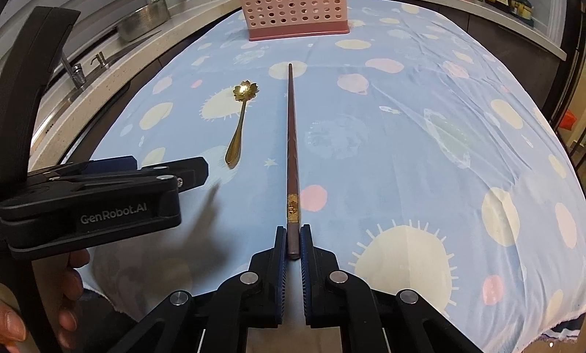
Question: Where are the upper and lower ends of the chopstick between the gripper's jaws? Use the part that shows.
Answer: (290,63) and (294,260)

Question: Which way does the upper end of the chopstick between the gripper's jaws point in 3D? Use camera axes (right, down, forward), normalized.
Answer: [-0.02, -0.80, 0.61]

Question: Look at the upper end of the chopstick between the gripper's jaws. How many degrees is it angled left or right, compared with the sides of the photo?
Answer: 1° left.

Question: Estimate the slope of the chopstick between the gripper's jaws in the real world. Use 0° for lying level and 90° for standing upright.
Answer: 1°.

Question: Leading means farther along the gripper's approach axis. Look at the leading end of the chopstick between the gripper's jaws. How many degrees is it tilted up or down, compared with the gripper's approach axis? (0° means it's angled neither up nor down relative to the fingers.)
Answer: 38° up.

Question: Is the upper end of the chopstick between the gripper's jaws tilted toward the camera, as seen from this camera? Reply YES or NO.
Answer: NO

